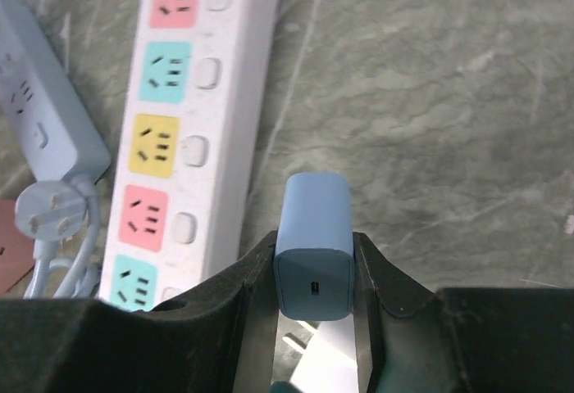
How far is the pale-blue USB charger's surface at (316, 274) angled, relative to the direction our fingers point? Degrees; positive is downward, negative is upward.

-17

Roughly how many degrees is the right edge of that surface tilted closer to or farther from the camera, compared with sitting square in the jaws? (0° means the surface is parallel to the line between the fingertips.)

0°.

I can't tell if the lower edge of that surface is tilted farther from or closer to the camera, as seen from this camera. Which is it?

Farther.

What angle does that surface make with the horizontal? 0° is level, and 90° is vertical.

39°.

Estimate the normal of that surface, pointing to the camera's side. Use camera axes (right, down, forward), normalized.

x=-0.12, y=0.54, z=-0.83

